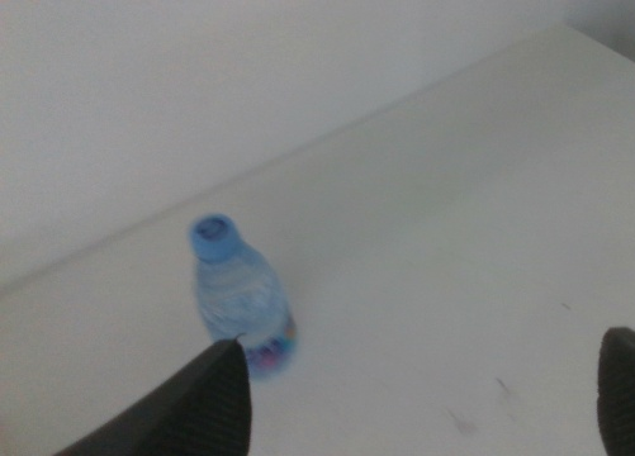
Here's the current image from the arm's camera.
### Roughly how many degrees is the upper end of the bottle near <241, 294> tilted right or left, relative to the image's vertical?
left by 30°

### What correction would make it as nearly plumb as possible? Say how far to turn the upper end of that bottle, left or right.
turn it right by 4°

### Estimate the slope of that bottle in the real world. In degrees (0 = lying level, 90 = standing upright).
81°

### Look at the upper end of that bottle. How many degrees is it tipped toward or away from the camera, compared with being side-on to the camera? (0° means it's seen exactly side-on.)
toward by 45°

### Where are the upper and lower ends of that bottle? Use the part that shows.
<198, 218> and <283, 368>

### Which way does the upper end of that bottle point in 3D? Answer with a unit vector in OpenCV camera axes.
(-0.26, -0.70, -0.66)

